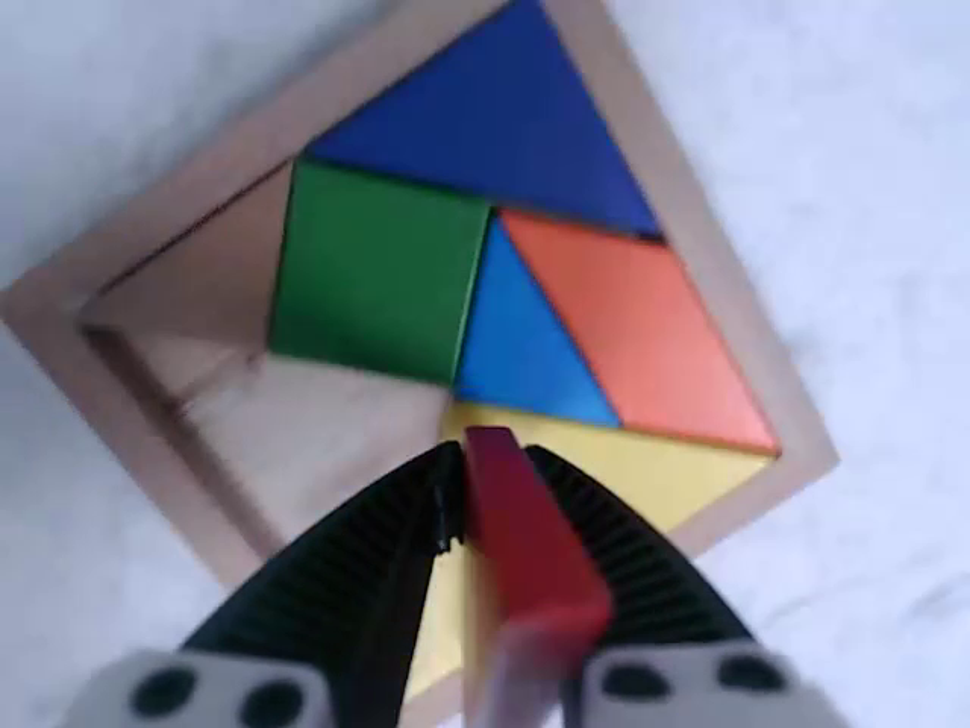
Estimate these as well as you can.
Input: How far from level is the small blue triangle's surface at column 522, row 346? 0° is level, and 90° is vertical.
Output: 2°
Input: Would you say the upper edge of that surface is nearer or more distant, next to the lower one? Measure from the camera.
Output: Nearer
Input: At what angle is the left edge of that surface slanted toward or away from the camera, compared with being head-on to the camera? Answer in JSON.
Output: {"direction": "toward", "degrees": 12}
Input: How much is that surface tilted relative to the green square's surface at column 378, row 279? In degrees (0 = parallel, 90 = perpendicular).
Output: 1°
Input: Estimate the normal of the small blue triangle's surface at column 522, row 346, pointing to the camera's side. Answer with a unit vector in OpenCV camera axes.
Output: x=0.16, y=0.26, z=-0.95
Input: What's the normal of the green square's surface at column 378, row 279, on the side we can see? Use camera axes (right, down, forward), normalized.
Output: x=0.13, y=0.26, z=-0.96
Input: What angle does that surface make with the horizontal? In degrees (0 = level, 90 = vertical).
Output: 2°
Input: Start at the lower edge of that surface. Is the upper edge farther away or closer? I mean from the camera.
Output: Closer
